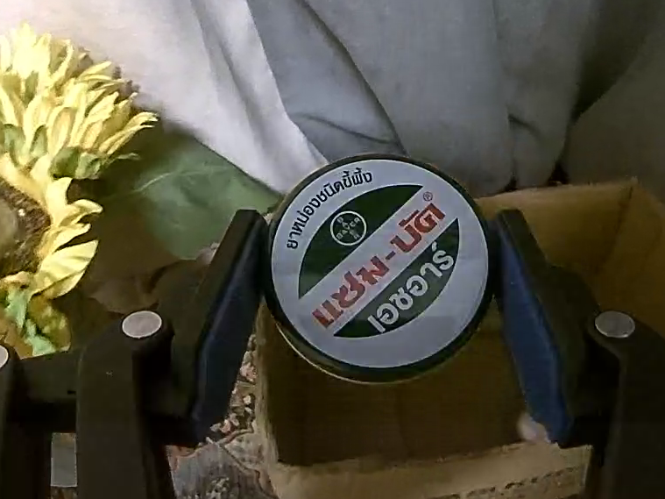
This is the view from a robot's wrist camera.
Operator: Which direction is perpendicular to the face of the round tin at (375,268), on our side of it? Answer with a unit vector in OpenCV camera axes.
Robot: (-0.09, -0.17, -0.98)
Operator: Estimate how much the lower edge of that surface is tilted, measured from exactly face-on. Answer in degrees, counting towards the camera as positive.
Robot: 8
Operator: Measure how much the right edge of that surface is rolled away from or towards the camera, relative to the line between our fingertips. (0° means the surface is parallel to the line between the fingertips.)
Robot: Towards the camera by 1°.
